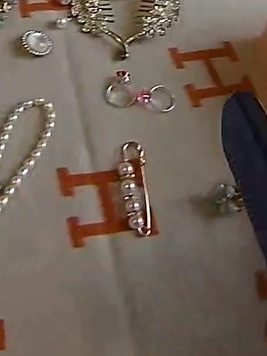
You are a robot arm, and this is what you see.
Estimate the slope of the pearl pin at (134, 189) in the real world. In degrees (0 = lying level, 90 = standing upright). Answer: 2 degrees
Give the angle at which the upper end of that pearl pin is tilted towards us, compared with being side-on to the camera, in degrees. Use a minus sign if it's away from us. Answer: -19
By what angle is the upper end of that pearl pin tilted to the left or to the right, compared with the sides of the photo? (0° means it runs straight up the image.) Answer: left by 8 degrees
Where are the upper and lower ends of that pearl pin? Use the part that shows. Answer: (128, 141) and (141, 237)
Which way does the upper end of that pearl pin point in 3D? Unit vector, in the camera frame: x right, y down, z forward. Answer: (-0.13, -0.93, 0.34)
